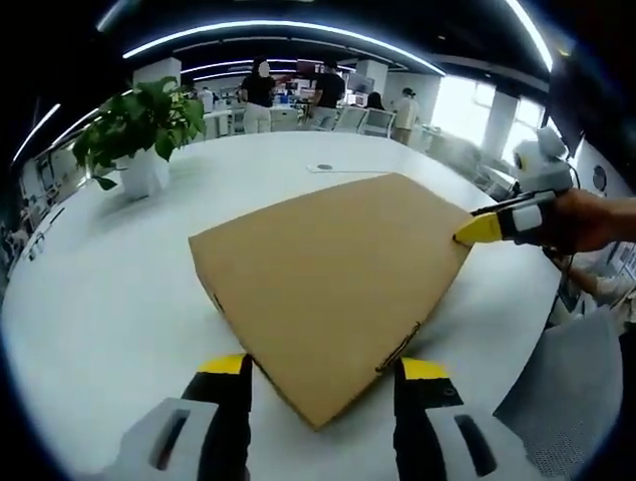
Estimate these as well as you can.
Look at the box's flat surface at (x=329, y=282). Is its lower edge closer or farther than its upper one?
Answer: Closer
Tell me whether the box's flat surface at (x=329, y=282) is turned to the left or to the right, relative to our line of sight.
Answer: To the right
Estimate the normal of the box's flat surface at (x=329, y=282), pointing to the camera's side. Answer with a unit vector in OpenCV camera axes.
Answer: x=0.11, y=-0.76, z=-0.64
